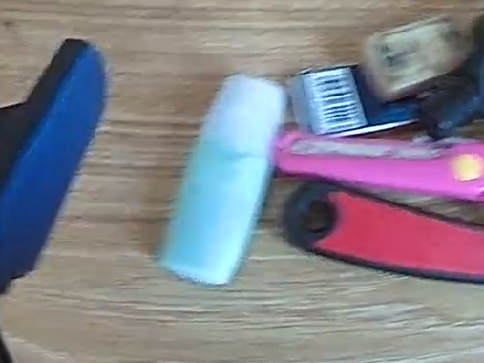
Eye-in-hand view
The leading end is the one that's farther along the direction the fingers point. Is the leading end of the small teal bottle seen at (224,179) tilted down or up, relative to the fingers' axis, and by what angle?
Up by 25°.
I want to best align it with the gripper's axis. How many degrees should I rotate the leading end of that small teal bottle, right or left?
Turn it left by 14°.
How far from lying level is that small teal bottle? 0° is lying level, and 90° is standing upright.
0°.
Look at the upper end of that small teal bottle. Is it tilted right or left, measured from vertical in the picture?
Right.
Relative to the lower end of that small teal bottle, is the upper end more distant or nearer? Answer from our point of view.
More distant.
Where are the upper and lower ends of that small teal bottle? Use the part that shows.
(256,77) and (192,280)
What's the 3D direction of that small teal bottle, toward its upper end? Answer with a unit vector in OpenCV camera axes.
(0.26, -0.90, 0.34)
